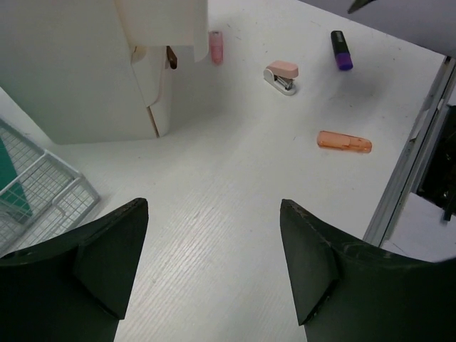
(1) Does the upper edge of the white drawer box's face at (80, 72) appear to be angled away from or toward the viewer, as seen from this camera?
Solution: toward
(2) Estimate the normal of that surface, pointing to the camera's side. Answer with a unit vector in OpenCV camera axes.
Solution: [0.08, 0.88, -0.48]
